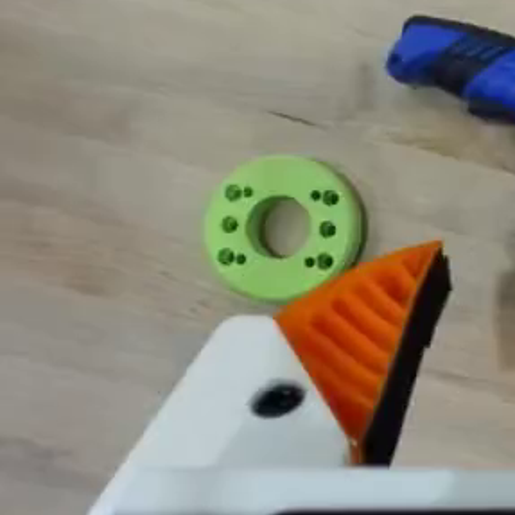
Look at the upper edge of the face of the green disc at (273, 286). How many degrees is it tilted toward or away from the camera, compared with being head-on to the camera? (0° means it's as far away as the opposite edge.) 0 degrees
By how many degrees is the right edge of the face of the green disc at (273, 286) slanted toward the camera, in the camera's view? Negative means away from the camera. 23
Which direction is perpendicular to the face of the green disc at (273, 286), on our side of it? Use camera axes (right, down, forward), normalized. x=-0.40, y=-0.04, z=-0.92
